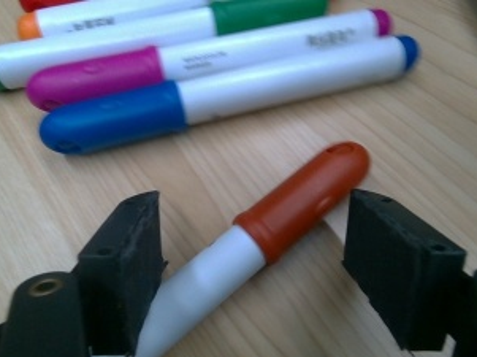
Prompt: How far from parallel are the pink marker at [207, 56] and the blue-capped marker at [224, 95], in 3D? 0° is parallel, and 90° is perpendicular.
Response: 1°

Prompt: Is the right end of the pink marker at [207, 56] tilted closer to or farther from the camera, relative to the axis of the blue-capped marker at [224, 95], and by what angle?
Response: closer to the camera by 1°

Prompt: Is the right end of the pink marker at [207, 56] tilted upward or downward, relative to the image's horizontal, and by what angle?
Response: upward by 12°

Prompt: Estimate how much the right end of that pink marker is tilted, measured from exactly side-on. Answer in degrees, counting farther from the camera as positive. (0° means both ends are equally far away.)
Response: 11

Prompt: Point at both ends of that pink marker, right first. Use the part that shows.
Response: [390, 19] and [27, 93]

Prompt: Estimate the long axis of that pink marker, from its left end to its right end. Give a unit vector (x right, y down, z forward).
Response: (0.96, -0.24, 0.17)

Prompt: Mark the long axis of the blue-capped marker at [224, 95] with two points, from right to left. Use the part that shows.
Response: [418, 53] and [40, 135]

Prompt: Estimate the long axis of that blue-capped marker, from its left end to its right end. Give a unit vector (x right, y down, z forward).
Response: (0.95, -0.24, 0.19)

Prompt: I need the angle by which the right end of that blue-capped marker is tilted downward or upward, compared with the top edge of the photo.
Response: upward by 12°

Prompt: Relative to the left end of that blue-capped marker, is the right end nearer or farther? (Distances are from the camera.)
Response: farther

